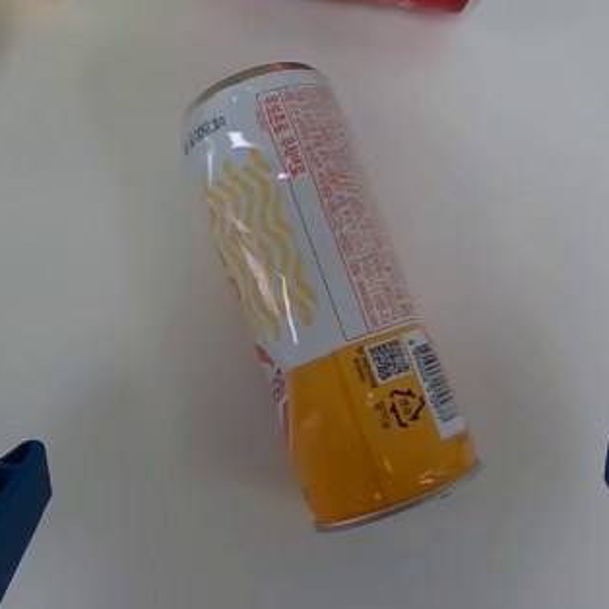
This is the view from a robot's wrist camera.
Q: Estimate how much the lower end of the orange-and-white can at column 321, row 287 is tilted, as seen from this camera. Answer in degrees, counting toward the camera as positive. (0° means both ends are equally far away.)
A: 9
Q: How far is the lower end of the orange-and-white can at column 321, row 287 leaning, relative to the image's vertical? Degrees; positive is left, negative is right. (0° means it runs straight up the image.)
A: -19
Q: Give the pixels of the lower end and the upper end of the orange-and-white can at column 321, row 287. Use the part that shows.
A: column 399, row 510 and column 247, row 72
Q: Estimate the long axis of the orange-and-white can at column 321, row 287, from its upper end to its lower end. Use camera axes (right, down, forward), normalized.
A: [0.32, 0.94, -0.14]
